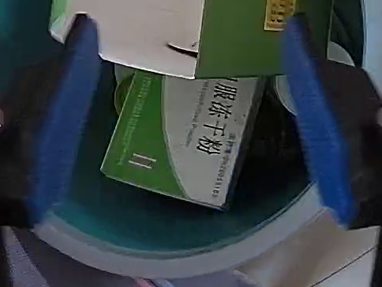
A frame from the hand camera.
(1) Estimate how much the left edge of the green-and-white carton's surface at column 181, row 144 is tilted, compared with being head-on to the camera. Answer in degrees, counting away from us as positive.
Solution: 11
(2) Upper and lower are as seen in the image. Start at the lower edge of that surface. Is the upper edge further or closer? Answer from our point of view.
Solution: Further.
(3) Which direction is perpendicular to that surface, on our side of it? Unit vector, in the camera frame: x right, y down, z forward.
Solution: (-0.17, -0.22, -0.96)
